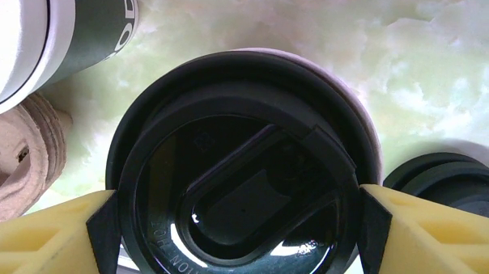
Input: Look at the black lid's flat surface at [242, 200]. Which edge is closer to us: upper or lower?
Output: the upper edge
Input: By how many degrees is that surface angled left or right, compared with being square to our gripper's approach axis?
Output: 5° left
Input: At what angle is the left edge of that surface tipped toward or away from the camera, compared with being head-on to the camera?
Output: 5° away from the camera
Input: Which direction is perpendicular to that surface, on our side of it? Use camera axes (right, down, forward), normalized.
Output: [-0.06, 0.39, -0.92]
